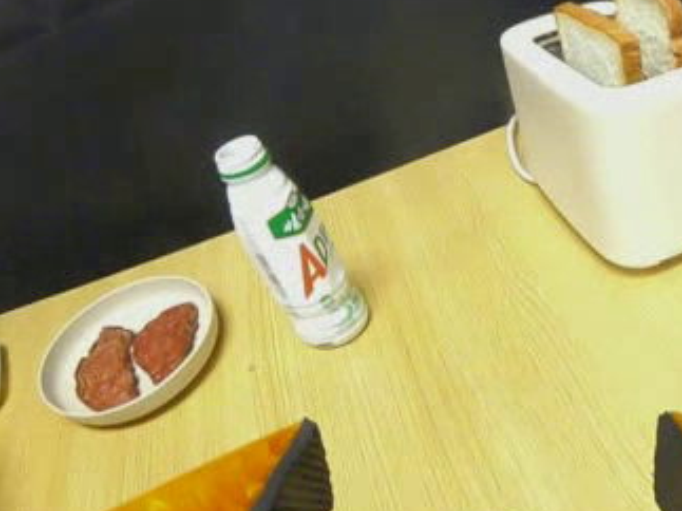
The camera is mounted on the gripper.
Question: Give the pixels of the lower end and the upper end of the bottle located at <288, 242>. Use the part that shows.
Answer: <349, 342> and <231, 140>

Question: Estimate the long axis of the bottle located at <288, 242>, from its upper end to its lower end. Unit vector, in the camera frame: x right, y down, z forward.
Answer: [0.40, 0.80, 0.44]

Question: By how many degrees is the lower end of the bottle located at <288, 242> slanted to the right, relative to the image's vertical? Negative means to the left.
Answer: 30

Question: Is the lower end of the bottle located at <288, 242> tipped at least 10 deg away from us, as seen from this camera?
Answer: yes

